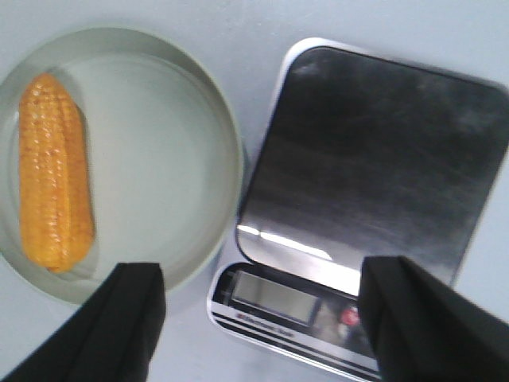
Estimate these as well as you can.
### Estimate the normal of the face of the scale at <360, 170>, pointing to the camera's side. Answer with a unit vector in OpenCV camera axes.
(-0.12, 0.08, -0.99)

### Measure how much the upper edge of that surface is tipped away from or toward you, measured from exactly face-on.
2 degrees toward

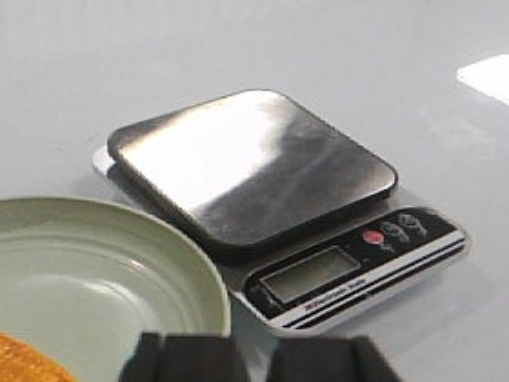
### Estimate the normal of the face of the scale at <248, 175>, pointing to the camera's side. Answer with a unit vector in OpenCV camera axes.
(0.07, -0.82, -0.56)

